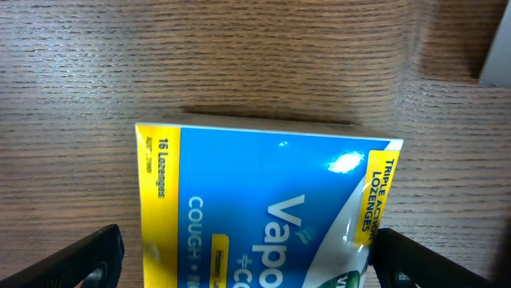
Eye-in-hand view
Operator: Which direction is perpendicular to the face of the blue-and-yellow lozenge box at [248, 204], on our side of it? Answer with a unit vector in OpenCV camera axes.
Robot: (0.06, 0.24, -0.97)
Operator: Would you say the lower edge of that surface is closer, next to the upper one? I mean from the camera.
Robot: no
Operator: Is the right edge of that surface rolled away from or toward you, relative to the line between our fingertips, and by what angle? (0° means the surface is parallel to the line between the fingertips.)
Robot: away from me by 3 degrees
